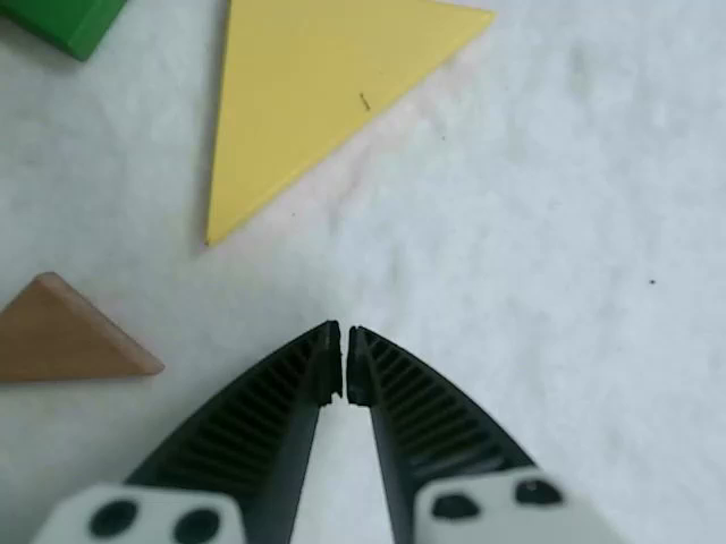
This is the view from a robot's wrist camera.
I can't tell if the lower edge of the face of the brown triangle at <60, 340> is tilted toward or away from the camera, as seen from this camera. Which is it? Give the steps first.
Normal (right, down, forward): (0.10, 0.07, -0.99)
Result: Away from the camera.
